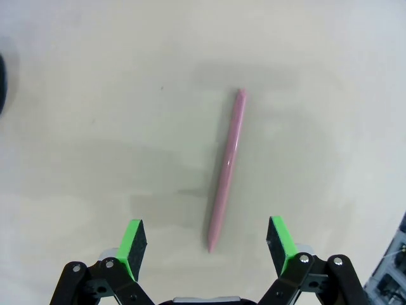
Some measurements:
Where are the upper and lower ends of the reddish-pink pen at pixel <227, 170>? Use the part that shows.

<242, 88> and <210, 252>

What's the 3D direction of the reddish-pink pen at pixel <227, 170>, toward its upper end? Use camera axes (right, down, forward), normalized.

x=0.16, y=-0.96, z=-0.22

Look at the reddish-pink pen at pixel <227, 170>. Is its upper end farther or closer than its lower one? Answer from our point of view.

Closer

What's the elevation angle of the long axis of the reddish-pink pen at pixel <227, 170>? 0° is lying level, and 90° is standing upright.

0°

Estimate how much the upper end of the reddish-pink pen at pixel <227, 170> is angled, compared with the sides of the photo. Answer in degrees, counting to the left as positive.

-11

